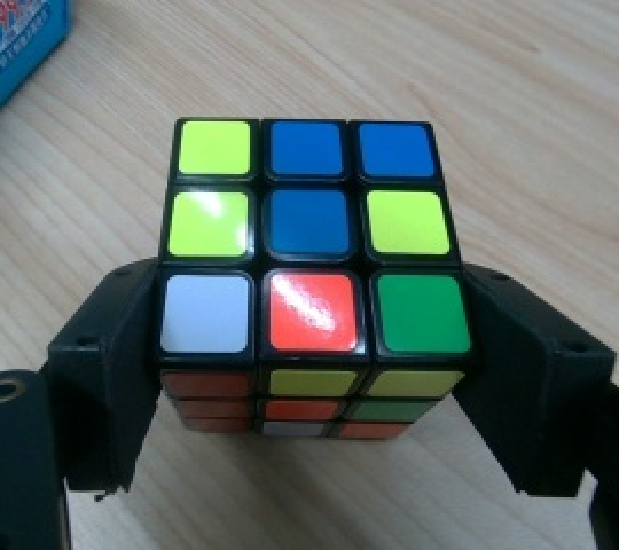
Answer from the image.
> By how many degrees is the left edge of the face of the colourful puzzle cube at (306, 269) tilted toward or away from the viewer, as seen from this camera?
toward by 6 deg
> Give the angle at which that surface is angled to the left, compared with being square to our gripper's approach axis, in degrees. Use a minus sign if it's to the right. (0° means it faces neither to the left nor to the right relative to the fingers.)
1
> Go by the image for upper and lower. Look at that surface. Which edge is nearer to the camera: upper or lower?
lower
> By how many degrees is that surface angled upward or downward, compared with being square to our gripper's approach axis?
up by 43 deg
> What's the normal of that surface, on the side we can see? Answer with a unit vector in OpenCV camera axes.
(0.10, -0.42, -0.90)
